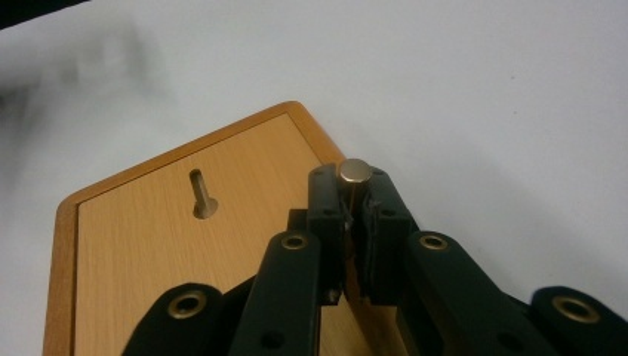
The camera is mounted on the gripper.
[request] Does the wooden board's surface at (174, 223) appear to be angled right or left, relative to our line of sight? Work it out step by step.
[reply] Normal (right, down, forward): x=-0.15, y=-0.60, z=-0.79
Result: left
